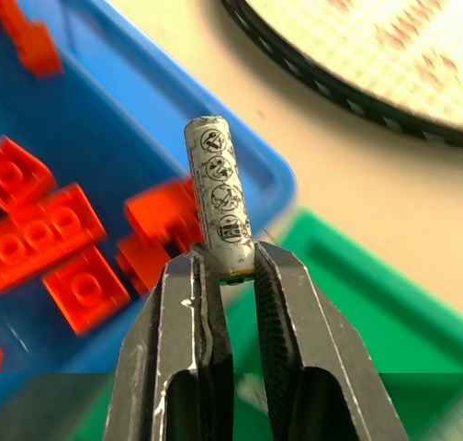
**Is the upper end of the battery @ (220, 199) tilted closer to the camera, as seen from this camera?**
Nope

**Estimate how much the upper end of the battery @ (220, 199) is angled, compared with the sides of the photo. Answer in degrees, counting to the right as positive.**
-12

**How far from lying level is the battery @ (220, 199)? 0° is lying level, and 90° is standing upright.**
2°

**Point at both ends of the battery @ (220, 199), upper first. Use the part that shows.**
(202, 117) and (238, 281)

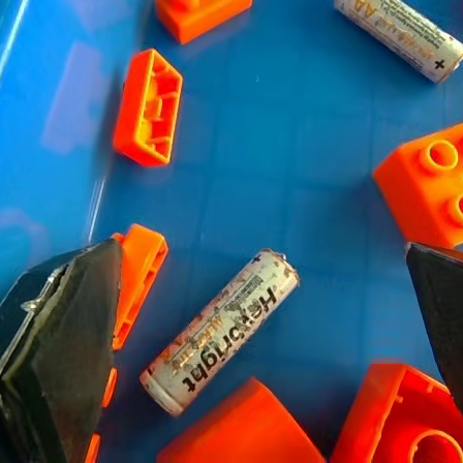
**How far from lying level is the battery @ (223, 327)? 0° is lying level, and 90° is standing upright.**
1°

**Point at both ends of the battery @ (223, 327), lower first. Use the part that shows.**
(153, 398) and (287, 260)

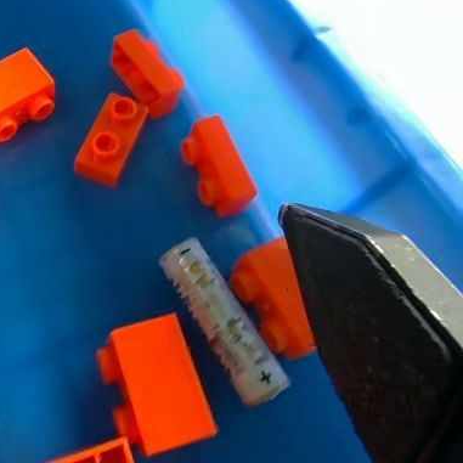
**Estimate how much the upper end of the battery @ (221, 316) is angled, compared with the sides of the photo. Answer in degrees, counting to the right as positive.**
-31

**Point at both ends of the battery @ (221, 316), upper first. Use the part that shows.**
(178, 244) and (270, 398)

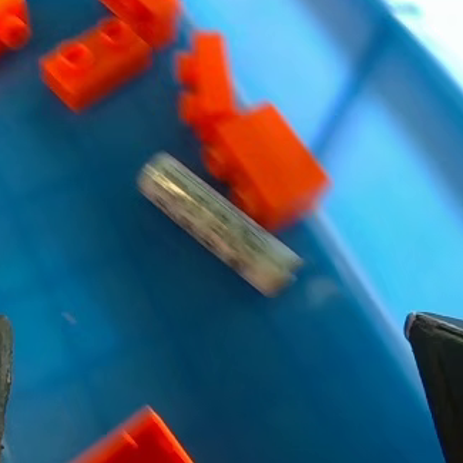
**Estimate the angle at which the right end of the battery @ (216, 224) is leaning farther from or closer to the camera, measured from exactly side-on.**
Closer to the camera by 13°

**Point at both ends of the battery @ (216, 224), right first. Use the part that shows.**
(288, 285) and (145, 164)

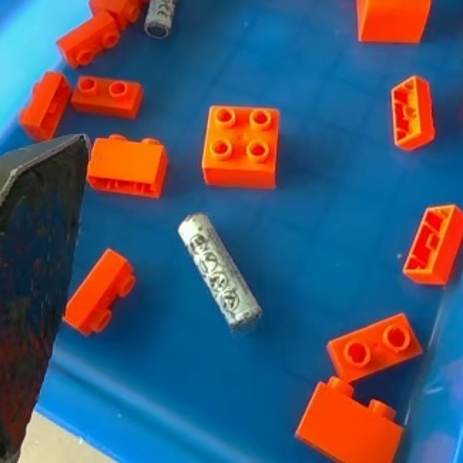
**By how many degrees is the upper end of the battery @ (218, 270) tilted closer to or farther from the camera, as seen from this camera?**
Farther from the camera by 18°

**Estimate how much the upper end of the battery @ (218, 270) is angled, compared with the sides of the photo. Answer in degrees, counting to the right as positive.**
-28

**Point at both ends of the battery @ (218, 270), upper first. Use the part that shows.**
(189, 216) and (248, 326)

